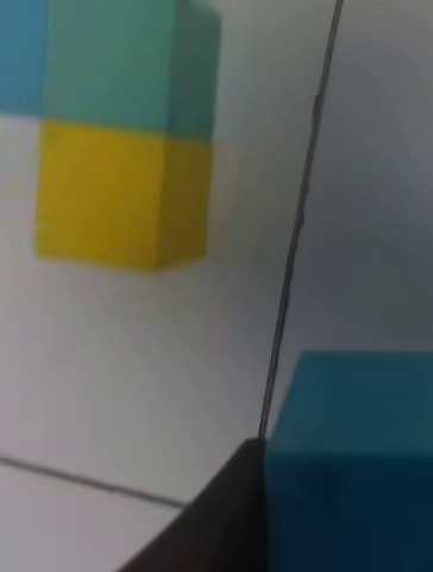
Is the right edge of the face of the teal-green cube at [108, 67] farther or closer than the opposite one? Closer
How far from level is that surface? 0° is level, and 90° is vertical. 14 deg
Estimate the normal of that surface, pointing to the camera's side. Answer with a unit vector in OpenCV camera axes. [-0.17, 0.10, -0.98]
